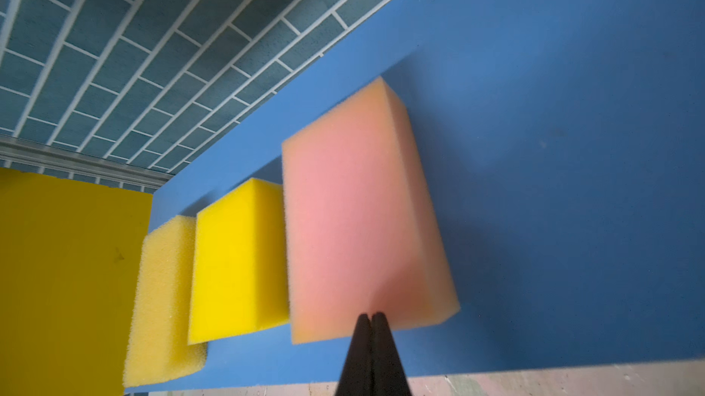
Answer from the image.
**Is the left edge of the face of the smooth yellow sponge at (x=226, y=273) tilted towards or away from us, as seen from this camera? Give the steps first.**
Normal (right, down, forward): [-0.59, -0.18, -0.79]
Result: Away from us

